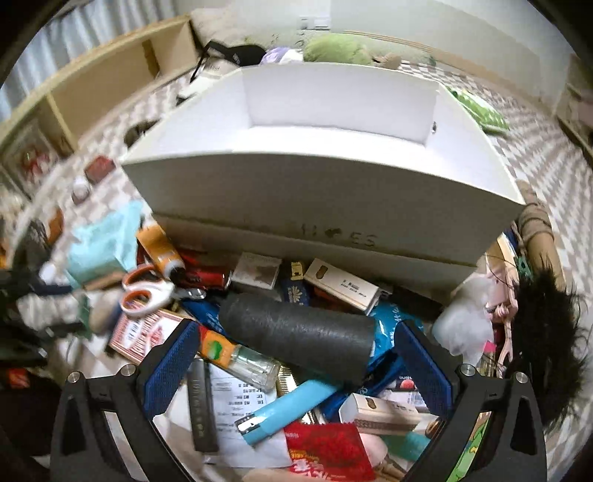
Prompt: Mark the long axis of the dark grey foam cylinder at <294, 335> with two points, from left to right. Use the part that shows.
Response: <218, 305> and <372, 357>

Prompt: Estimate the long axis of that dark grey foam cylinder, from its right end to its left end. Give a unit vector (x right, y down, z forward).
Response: x=-0.91, y=-0.18, z=0.37

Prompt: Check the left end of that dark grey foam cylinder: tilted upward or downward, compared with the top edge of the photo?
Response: upward

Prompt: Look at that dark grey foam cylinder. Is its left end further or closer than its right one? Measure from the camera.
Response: further

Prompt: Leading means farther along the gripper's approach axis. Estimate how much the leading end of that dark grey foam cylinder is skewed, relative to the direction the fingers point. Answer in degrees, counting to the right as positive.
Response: -67

